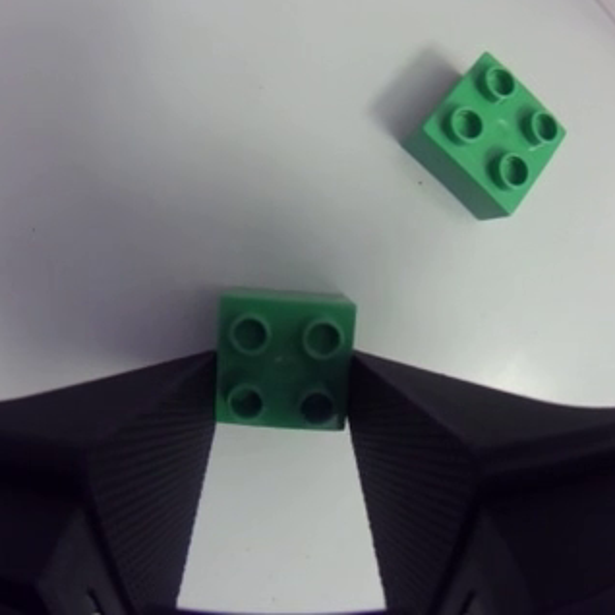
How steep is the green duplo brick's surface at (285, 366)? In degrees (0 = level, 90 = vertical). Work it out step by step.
Normal (right, down, forward): [0.03, 0.14, -0.99]
Up: [0.04, 0.13, -0.99]
Result: 1 deg
